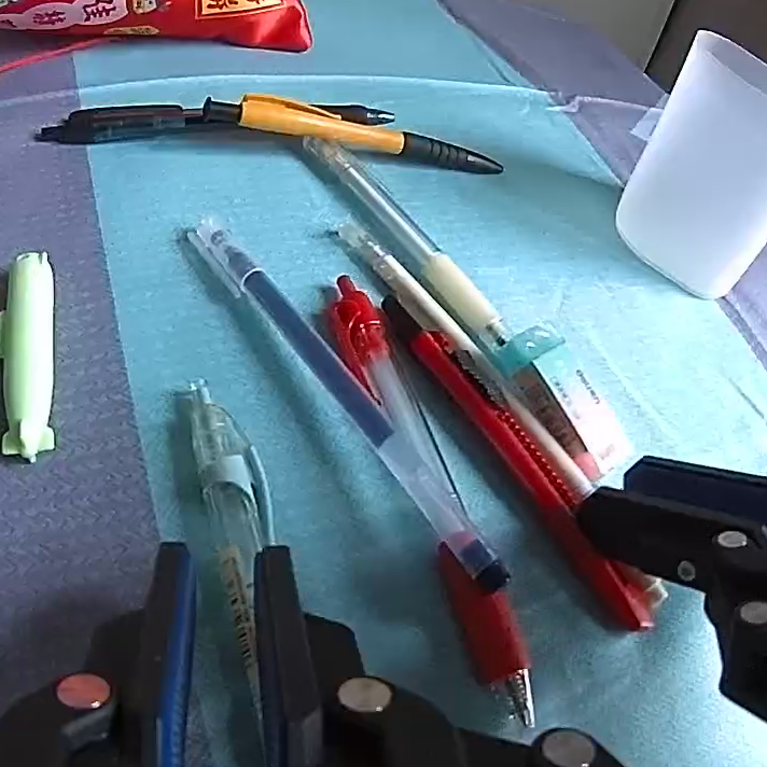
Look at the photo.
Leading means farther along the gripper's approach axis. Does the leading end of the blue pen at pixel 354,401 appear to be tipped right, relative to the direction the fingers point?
No.
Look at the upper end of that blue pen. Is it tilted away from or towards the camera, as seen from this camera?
Away.
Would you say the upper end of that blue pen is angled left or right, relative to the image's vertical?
Left.
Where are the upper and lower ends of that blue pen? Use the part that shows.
199,220 and 501,587
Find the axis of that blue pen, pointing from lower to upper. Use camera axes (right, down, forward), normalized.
[-0.60, -0.69, 0.41]
